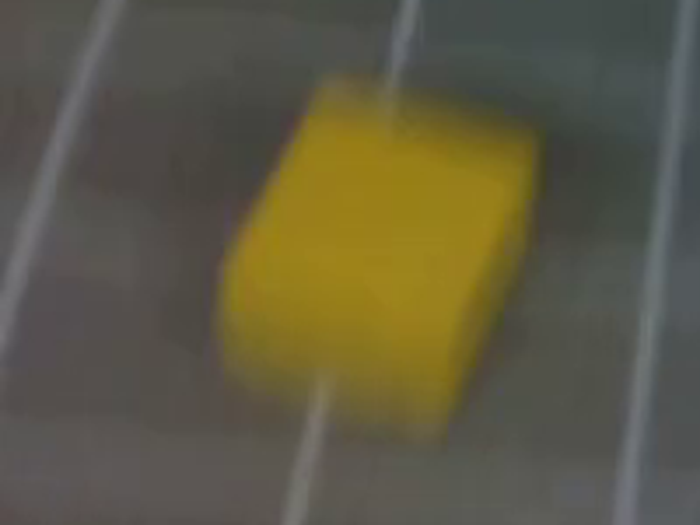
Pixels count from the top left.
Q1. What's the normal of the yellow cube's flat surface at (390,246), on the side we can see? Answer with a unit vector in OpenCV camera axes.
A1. (-0.01, -0.49, -0.87)

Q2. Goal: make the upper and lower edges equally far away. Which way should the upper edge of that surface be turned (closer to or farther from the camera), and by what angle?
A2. Turn it 29 deg closer to the camera

